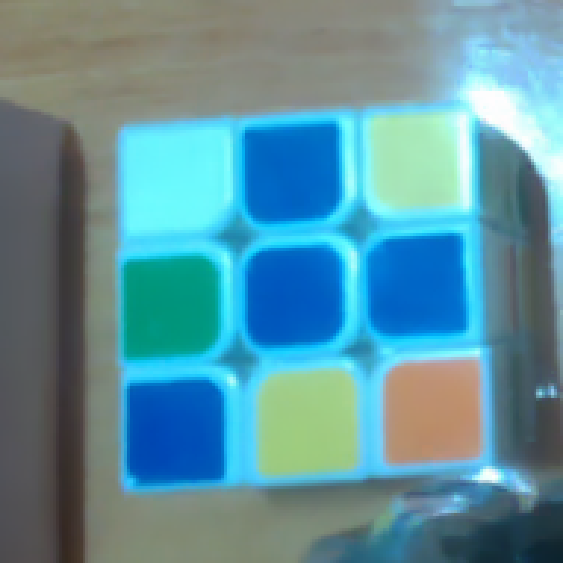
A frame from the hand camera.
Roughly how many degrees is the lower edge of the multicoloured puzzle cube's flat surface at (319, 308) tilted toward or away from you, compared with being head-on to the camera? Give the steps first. Normal (right, down, forward): (-0.29, -0.02, -0.96)
Result: 0 degrees
